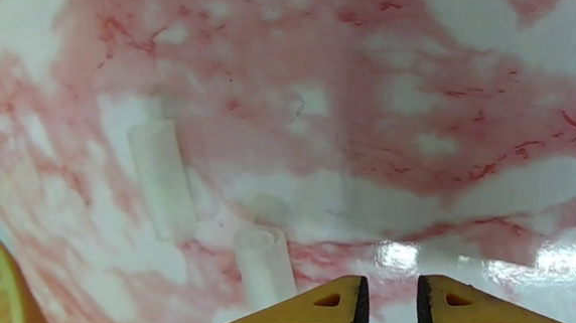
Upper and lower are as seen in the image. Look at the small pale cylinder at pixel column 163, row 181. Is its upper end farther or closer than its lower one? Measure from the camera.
Closer.
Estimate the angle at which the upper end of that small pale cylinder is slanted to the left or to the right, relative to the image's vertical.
15° to the left.
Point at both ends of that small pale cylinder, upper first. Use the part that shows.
column 148, row 120 and column 180, row 241
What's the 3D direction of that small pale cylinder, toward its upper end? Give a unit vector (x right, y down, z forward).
x=-0.14, y=-0.92, z=-0.36
